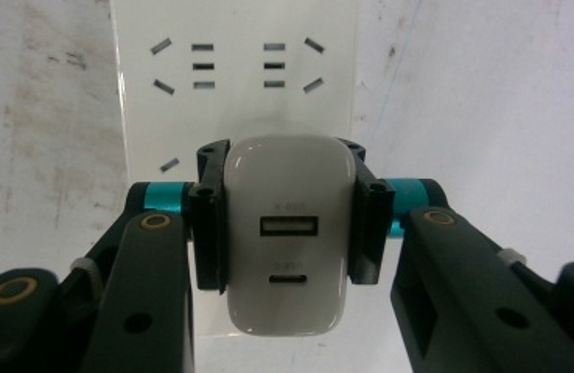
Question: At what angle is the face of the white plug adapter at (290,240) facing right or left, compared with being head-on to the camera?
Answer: 7 degrees right

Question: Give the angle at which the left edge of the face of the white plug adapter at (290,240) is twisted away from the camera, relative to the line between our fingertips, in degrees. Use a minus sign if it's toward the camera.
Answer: 0

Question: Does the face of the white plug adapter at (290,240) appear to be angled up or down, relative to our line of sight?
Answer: down

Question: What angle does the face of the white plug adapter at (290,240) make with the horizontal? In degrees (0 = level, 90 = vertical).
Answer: 3 degrees

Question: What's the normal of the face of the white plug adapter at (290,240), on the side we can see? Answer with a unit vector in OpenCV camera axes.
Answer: (0.11, 0.24, -0.96)

